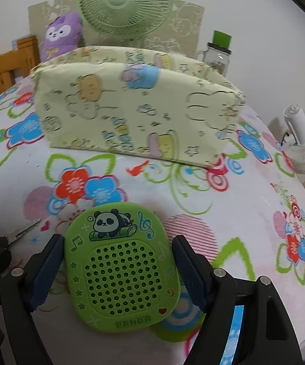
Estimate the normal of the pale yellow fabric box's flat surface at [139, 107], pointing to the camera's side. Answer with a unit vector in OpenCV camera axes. x=-0.02, y=0.79, z=-0.61
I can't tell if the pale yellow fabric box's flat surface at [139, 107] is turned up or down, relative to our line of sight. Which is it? Down.
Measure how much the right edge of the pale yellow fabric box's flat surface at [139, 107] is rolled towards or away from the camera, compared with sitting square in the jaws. Towards the camera by 8 deg.
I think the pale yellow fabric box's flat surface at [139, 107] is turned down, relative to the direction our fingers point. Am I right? Yes.
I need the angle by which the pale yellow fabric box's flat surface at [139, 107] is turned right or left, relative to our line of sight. Left by 3 deg.
